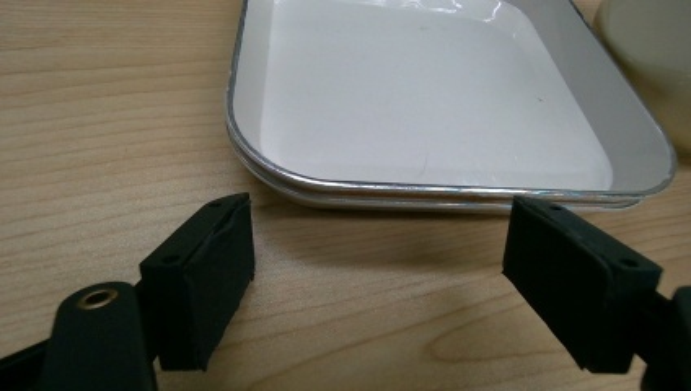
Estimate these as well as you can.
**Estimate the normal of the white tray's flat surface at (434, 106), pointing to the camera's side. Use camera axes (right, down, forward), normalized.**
(0.16, -0.52, -0.84)

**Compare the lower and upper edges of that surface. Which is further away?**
upper

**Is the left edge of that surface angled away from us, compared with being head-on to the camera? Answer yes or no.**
no

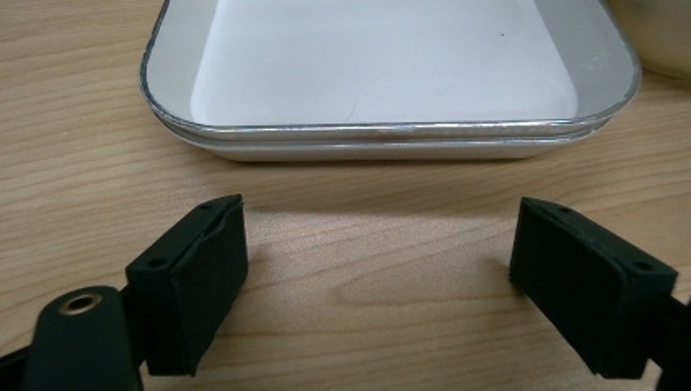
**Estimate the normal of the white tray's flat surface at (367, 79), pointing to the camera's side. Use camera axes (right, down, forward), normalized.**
(-0.01, -0.49, -0.87)

